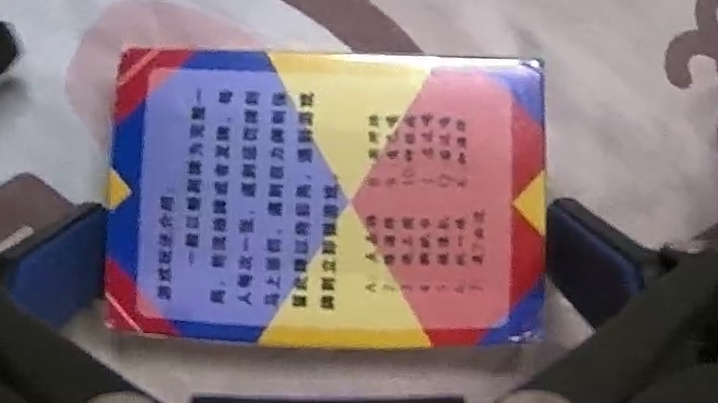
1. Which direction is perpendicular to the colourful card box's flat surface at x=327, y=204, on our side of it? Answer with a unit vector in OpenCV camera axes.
[0.03, -0.01, -1.00]
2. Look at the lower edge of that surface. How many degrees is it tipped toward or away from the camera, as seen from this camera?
0 deg.
